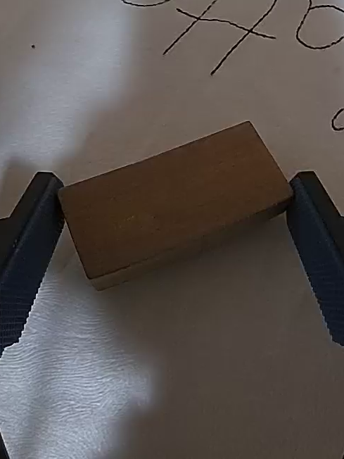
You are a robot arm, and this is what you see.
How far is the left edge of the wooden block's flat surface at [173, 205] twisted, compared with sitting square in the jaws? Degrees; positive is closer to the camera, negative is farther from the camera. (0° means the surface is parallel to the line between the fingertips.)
-1
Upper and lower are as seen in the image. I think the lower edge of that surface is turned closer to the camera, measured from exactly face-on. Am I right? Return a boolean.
True
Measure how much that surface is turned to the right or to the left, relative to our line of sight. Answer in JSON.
{"direction": "left", "degrees": 2}
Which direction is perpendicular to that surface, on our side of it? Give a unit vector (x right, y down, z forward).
x=-0.03, y=-0.33, z=-0.94
